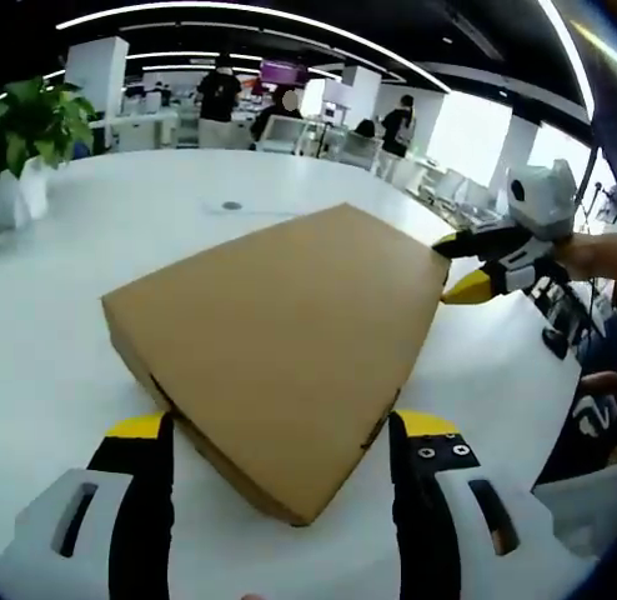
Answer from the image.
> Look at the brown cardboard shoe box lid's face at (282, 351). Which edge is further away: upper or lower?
Upper.
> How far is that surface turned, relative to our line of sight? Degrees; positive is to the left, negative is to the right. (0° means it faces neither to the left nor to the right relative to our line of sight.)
-13
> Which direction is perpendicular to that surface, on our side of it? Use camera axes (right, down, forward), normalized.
(0.24, -0.72, -0.65)
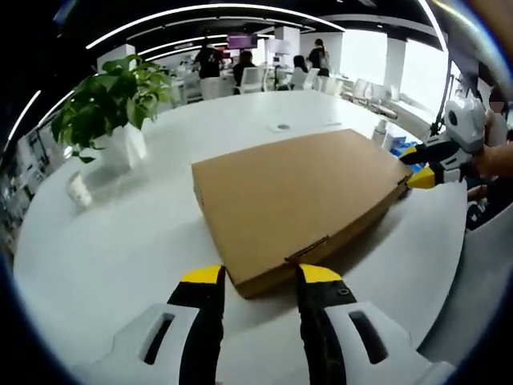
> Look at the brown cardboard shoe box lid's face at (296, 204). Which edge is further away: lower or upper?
Upper.
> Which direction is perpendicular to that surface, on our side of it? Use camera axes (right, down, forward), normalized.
(-0.03, -0.71, -0.71)
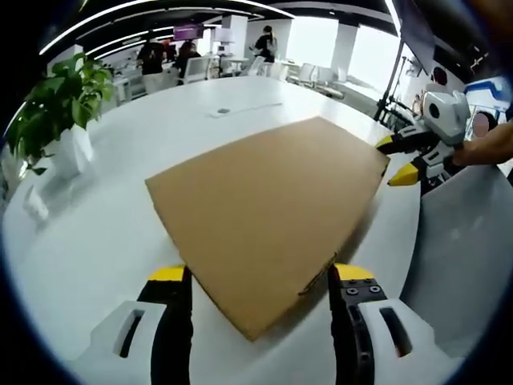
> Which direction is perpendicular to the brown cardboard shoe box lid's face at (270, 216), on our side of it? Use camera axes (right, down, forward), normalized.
(0.10, -0.66, -0.74)
